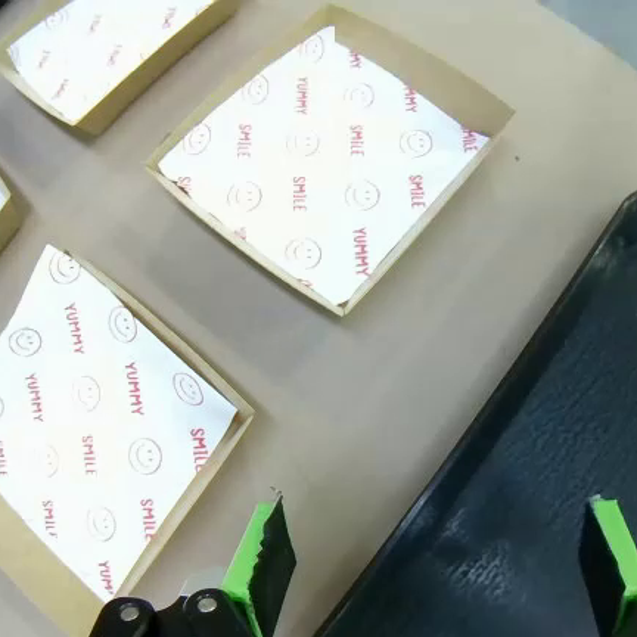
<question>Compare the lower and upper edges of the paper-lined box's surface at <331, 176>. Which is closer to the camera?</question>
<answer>the lower edge</answer>
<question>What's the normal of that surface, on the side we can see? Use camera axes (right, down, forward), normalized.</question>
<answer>(-0.05, -0.23, -0.97)</answer>
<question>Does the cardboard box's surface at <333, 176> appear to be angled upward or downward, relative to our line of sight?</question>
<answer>upward</answer>
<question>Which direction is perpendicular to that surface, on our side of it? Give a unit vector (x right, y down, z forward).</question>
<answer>(-0.06, -0.23, -0.97)</answer>
